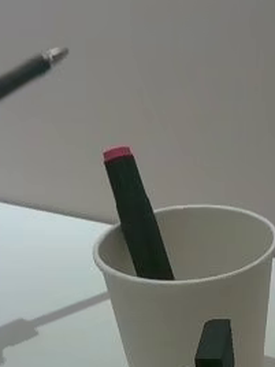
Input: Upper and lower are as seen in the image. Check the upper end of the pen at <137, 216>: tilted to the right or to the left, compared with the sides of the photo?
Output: left
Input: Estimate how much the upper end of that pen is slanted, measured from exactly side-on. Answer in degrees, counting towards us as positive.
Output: -2
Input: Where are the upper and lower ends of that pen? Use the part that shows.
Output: <117, 146> and <156, 285>
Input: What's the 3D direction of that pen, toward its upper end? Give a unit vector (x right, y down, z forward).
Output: x=-0.26, y=-0.96, z=0.09
